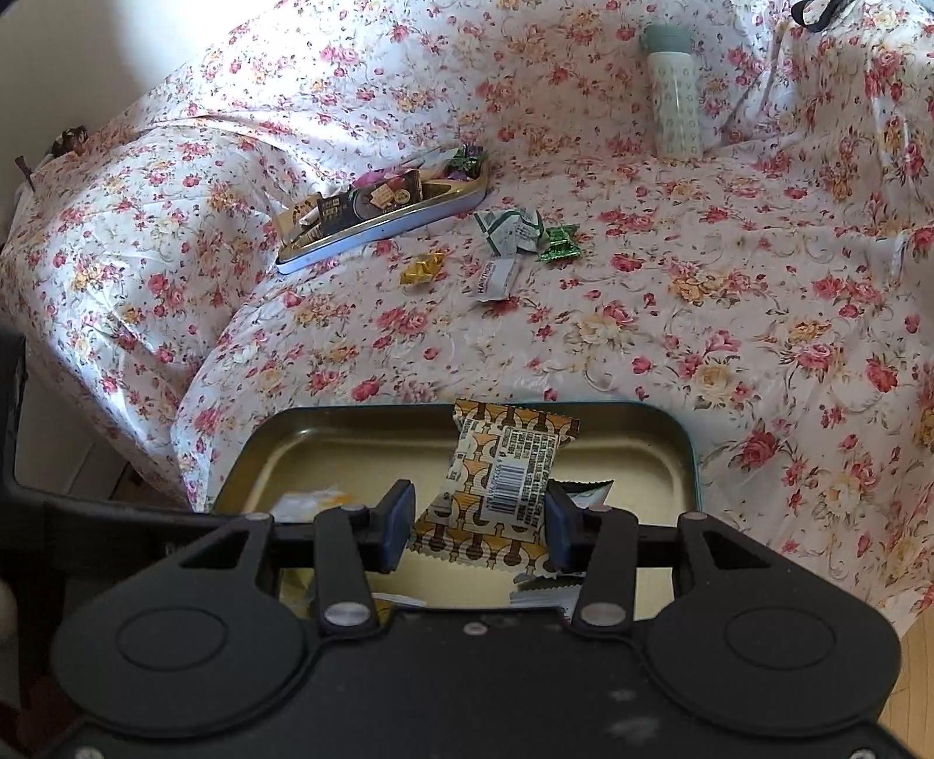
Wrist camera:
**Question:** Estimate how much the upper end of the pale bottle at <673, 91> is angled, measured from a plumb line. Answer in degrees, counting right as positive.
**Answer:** 2

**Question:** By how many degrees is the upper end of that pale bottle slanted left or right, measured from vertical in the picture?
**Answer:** 7 degrees left.

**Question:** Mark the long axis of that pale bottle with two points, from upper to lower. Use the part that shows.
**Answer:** <663, 24> and <680, 159>

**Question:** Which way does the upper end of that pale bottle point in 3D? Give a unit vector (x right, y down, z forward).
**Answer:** (-0.16, -0.85, -0.50)

